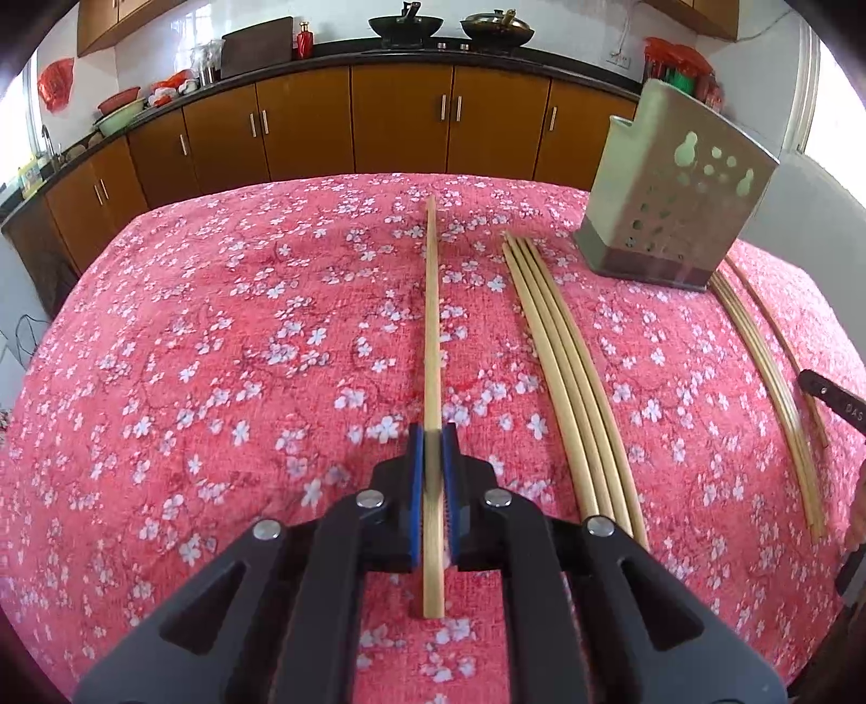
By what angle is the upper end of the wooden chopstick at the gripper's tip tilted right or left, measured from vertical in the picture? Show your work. Ends: upper 431,196; lower 433,618
Result: 0°
